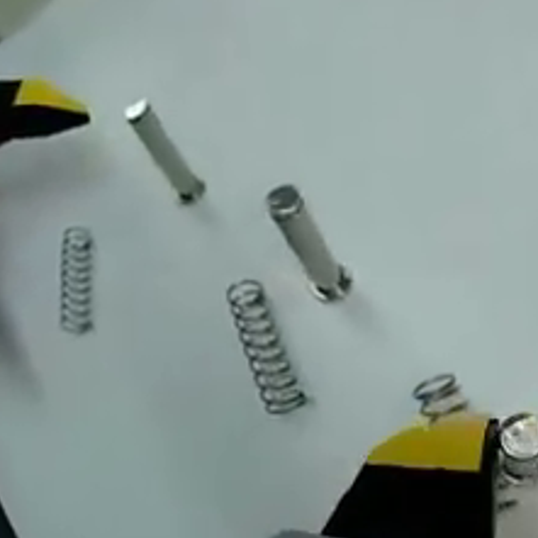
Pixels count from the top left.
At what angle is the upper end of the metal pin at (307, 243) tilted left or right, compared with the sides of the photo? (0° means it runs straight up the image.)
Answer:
left by 30 deg
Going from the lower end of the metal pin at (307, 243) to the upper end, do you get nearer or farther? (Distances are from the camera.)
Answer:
nearer
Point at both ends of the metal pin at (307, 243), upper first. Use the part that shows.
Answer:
(276, 188) and (339, 297)
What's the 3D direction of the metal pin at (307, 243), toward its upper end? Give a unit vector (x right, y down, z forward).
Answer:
(-0.36, -0.47, -0.81)
